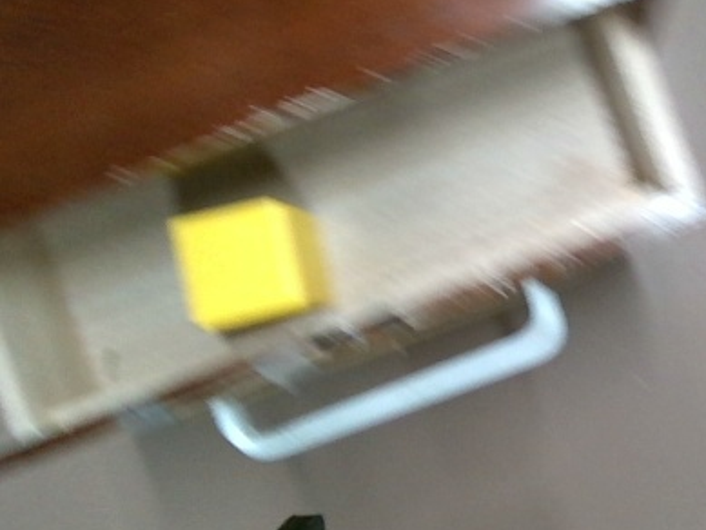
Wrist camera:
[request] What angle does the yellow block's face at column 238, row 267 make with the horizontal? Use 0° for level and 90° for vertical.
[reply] 2°
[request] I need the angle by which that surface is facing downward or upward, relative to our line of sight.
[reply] up by 6°
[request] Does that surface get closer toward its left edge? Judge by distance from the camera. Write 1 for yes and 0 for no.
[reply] 0
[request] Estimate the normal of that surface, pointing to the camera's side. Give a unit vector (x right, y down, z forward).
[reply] x=-0.29, y=-0.10, z=-0.95
